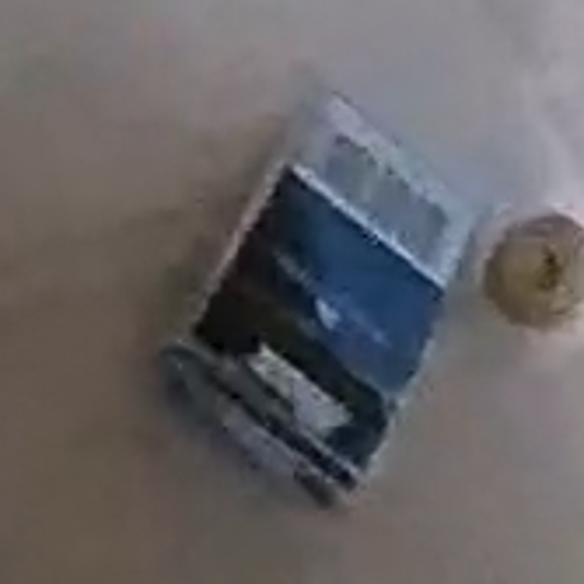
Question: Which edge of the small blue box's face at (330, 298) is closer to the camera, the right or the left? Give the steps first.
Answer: Normal (right, down, forward): (0.49, -0.47, -0.73)
Result: Left

